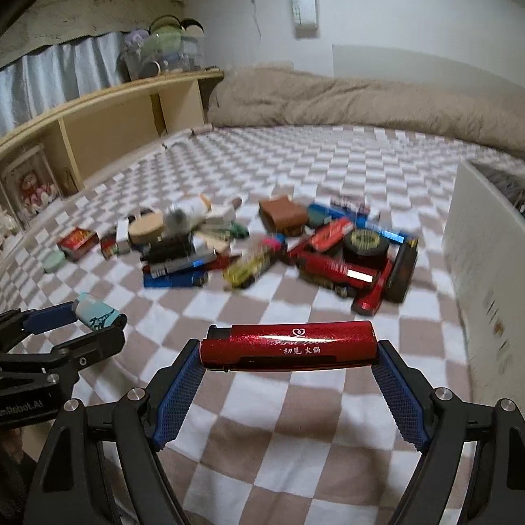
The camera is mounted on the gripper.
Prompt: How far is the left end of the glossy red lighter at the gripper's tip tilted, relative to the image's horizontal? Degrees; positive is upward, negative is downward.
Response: -1

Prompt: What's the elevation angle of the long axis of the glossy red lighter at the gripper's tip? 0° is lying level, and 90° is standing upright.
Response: 5°.

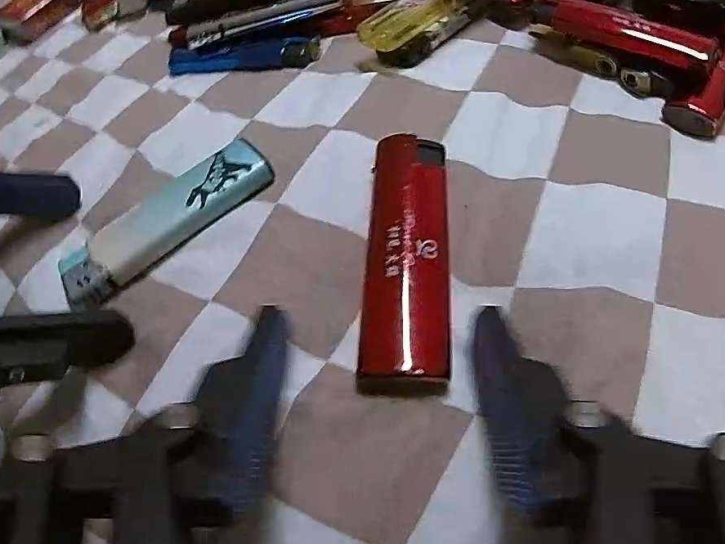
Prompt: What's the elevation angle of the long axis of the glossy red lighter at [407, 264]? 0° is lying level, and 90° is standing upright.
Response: 1°.

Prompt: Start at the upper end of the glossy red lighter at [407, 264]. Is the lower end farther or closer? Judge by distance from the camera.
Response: Closer.

